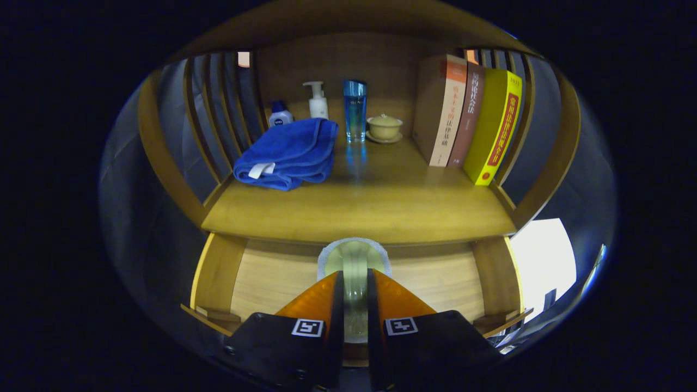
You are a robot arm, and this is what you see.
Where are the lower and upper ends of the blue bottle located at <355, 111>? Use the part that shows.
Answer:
<355, 142> and <355, 79>
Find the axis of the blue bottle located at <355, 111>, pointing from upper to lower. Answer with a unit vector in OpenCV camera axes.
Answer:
x=0.03, y=0.69, z=0.73
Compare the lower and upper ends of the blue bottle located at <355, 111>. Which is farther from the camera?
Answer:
The lower end
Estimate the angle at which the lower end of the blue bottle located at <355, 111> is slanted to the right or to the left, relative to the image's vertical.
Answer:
0 degrees
